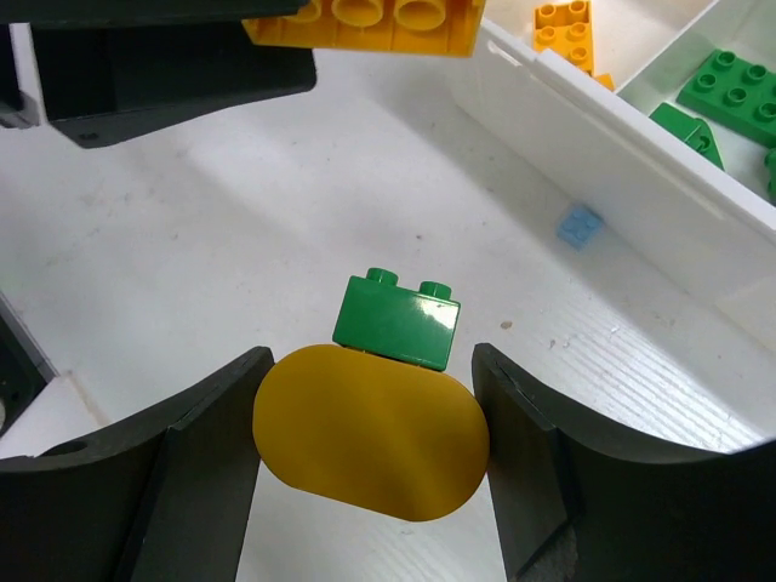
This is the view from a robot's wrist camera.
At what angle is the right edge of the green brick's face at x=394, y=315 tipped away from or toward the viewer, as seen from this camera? 2° toward
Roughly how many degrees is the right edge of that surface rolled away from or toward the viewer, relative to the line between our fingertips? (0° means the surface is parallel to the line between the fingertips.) 2° toward
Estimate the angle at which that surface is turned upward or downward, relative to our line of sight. 8° up
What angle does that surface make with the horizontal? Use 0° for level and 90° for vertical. 12°
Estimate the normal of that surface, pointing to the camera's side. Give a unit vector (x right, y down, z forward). (-0.05, -0.19, -0.98)
